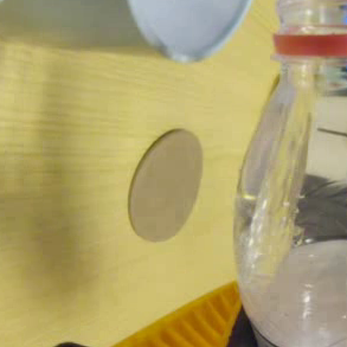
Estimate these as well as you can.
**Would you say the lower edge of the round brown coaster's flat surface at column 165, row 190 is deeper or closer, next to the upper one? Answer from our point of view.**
Deeper.

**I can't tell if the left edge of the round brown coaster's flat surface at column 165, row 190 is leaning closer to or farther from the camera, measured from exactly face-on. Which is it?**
Closer to the camera.

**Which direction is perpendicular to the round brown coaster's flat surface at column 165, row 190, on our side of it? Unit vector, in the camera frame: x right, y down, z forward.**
[0.82, 0.17, -0.55]

